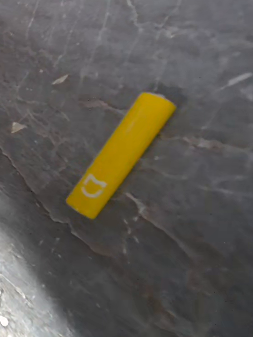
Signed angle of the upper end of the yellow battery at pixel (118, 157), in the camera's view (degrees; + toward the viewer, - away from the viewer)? -4
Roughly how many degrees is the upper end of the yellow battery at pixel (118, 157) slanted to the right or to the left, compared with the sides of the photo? 36 degrees right.
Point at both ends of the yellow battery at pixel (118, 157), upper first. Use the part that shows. (162, 96) and (78, 211)
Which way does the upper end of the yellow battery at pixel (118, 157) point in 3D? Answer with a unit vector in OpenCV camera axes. [0.54, -0.84, 0.06]
